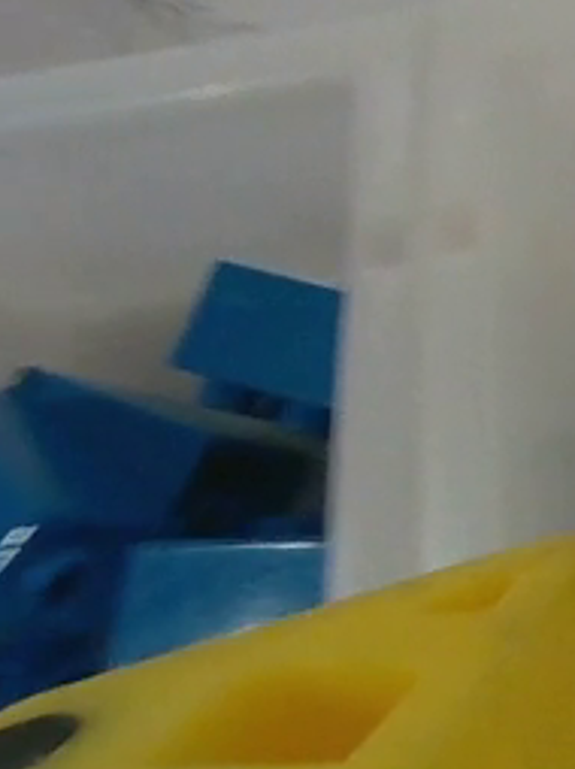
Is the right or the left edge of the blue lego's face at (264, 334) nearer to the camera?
right
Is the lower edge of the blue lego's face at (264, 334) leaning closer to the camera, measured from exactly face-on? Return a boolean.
true
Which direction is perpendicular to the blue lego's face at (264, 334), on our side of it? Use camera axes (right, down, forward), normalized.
[-0.48, -0.24, -0.85]
